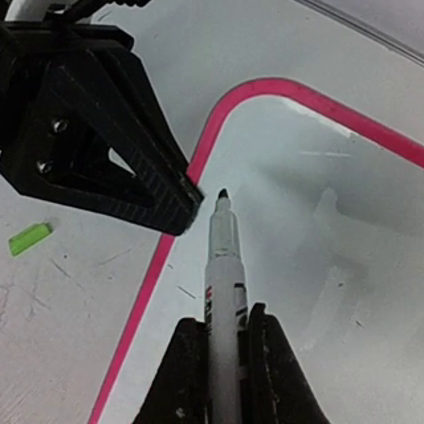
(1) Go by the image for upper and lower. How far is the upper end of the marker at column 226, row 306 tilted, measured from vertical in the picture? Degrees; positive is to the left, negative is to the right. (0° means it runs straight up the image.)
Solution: 2
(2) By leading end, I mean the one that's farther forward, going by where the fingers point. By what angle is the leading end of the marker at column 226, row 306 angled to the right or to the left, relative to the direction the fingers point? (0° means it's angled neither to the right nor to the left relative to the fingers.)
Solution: to the left by 1 deg
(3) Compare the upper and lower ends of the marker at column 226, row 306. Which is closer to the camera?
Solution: the lower end
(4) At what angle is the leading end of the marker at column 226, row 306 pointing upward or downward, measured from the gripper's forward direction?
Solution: downward by 7 deg
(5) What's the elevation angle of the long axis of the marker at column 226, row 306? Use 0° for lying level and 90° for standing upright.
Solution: 30 deg
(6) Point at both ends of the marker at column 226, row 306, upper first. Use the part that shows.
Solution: column 221, row 190 and column 231, row 423
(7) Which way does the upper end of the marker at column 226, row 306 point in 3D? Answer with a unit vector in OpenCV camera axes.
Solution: [0.00, -0.54, 0.84]
